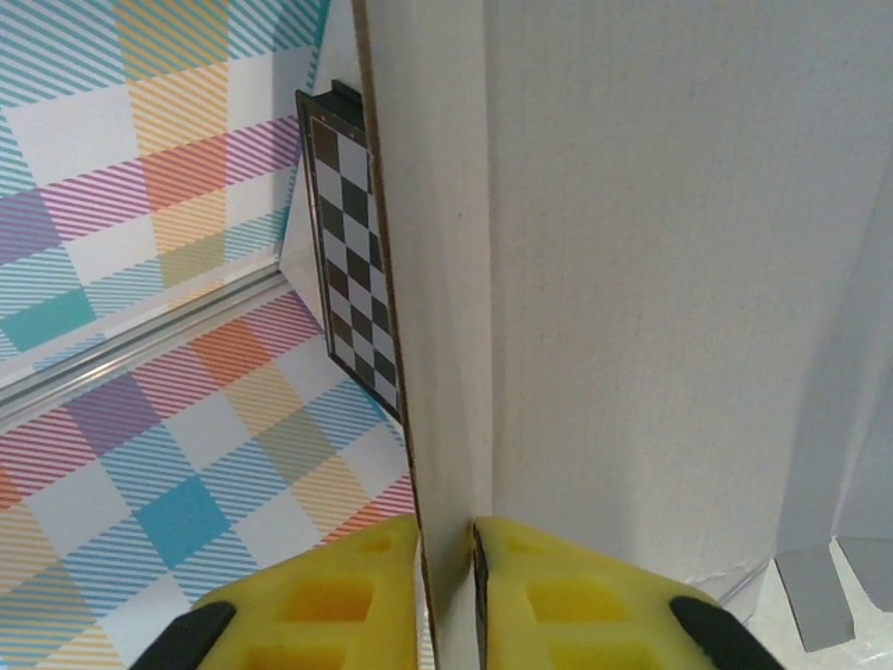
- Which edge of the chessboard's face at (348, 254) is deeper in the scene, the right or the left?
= The left edge
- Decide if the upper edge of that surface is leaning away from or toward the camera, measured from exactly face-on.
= Toward the camera
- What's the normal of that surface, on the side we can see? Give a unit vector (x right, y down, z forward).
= [-0.71, 0.47, -0.53]
